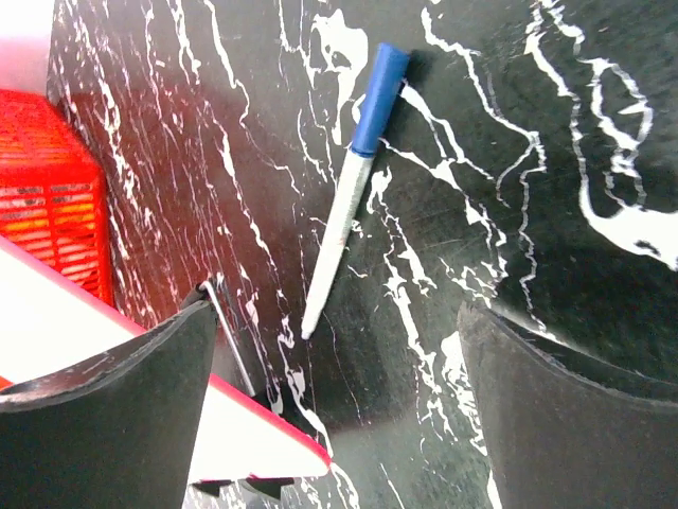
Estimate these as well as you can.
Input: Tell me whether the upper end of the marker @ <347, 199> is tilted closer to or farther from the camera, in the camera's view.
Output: closer
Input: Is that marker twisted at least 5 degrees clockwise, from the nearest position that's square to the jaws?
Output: yes
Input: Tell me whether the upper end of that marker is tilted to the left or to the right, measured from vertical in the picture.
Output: right
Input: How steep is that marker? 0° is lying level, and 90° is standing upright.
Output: 4 degrees
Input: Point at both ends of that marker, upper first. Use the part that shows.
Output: <395, 46> and <304, 339>
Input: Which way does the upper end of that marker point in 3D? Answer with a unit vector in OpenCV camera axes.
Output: x=0.24, y=-0.74, z=-0.62
